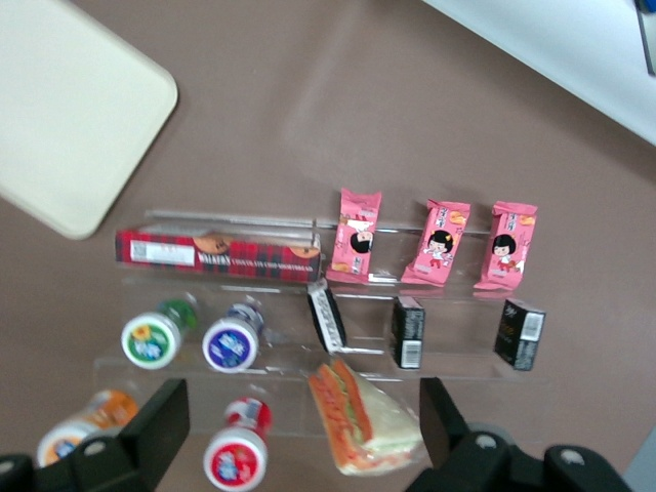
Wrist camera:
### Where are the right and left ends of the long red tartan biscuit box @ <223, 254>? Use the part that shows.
<320, 267> and <115, 239>

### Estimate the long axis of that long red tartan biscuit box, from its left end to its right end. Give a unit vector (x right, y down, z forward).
(0.99, 0.14, 0.00)

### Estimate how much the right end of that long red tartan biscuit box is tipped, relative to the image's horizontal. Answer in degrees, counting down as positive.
8

